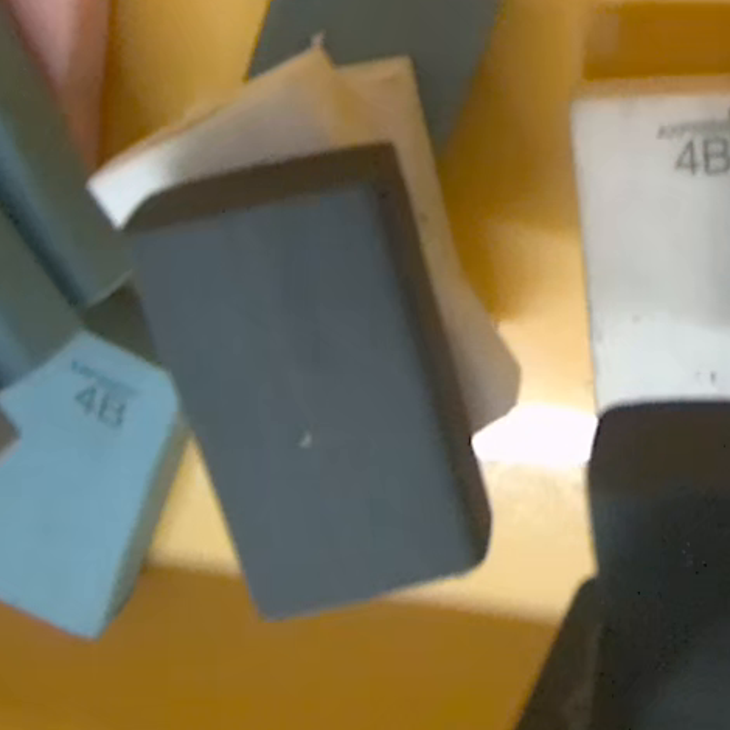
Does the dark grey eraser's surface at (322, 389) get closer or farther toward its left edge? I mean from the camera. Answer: Farther
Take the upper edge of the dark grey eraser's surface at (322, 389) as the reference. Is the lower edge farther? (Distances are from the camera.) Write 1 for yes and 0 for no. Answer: 1
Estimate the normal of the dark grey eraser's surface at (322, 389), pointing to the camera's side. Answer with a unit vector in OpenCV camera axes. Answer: [-0.17, 0.54, -0.83]
